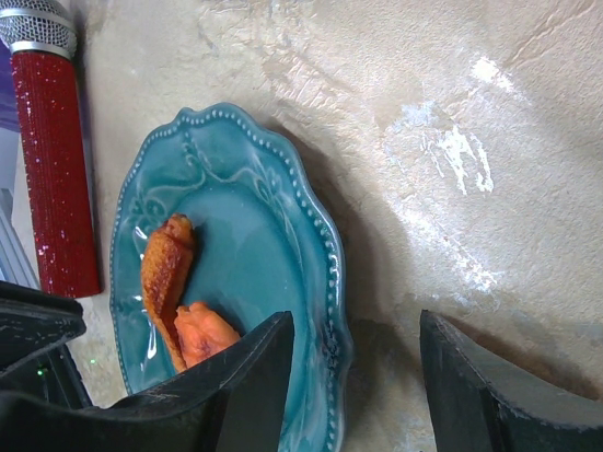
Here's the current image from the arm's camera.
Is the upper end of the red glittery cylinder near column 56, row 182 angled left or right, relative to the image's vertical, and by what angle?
9 degrees left

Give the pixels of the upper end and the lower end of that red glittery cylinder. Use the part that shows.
column 35, row 51 and column 73, row 298

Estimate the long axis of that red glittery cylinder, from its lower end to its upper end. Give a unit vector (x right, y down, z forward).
x=-0.10, y=-0.99, z=0.04

